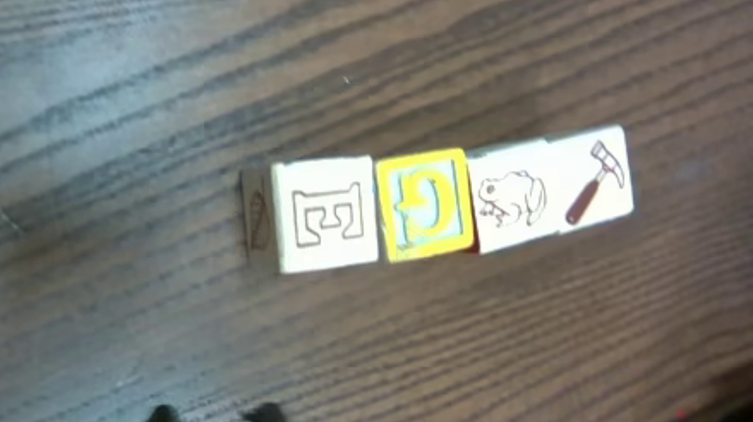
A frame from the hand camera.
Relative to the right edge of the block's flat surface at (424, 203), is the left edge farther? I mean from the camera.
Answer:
No.
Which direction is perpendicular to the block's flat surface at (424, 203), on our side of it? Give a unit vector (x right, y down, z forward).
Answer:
x=0.52, y=-0.01, z=-0.86
